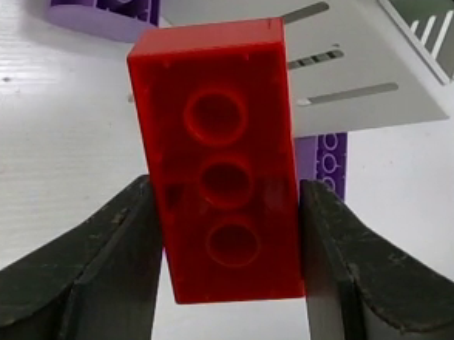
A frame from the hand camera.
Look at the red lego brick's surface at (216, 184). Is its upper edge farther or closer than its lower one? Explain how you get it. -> Normal (right, down, forward): (-0.10, 0.53, -0.84)
Result: closer
